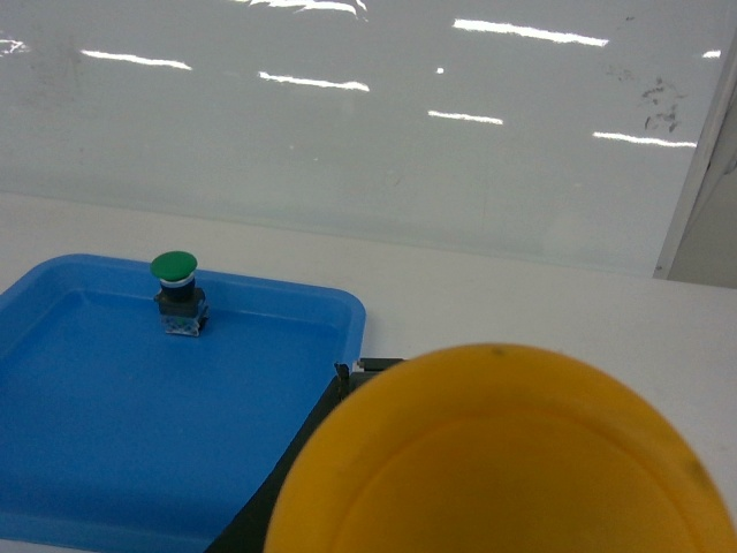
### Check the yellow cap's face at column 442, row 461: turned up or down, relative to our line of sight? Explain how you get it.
Normal (right, down, forward): (-0.10, -0.64, -0.76)
Result: Up

